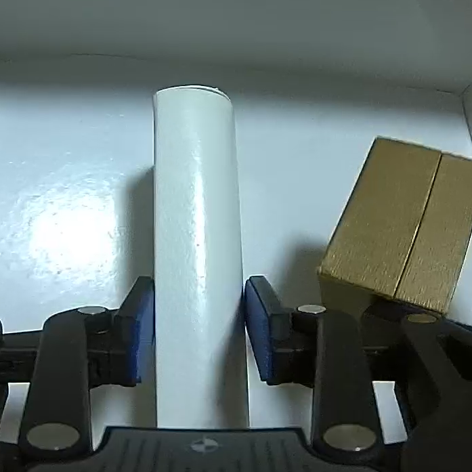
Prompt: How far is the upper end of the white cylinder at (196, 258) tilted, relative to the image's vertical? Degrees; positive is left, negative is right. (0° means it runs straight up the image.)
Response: 3

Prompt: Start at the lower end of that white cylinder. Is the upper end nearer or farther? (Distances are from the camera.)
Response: Farther

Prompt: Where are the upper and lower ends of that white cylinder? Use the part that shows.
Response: (186, 85) and (206, 430)

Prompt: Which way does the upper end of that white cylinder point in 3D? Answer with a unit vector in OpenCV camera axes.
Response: [-0.08, -0.95, 0.30]

